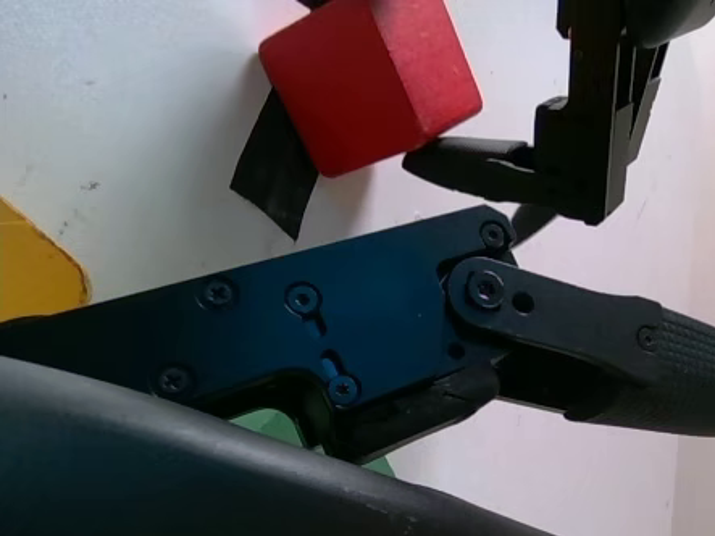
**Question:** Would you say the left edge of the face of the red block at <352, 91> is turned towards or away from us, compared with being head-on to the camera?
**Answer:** away

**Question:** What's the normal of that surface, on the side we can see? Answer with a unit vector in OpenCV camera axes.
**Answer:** [-0.51, 0.51, -0.70]

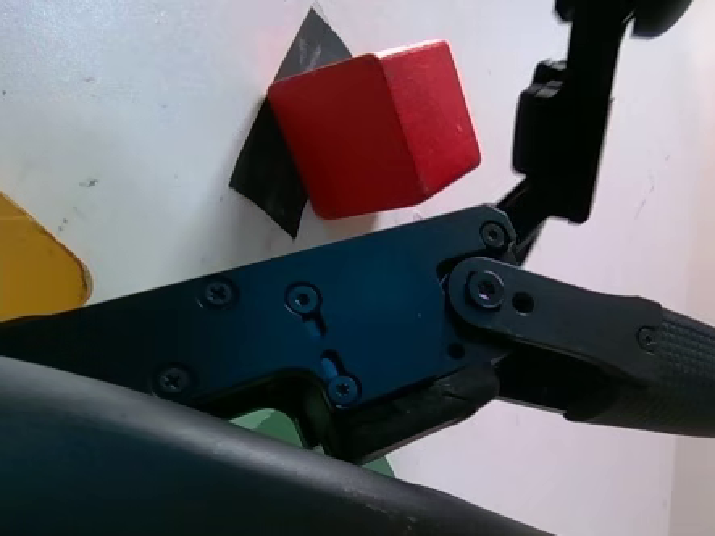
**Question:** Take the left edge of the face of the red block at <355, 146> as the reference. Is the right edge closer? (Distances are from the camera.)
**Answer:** yes

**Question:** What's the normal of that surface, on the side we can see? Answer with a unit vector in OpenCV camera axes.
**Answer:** [-0.55, 0.37, -0.75]

